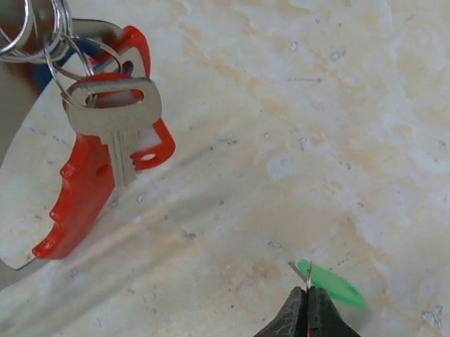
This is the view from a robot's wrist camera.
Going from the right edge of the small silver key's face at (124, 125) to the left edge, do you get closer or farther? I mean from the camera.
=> closer
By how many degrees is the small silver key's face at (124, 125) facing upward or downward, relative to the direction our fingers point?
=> 20 deg down
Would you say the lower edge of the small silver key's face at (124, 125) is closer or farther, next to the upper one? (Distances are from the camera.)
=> farther
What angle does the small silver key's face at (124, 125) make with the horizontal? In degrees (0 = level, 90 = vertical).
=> 81 deg
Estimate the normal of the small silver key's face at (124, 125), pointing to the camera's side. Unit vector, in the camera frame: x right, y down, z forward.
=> (0.44, 0.72, -0.54)
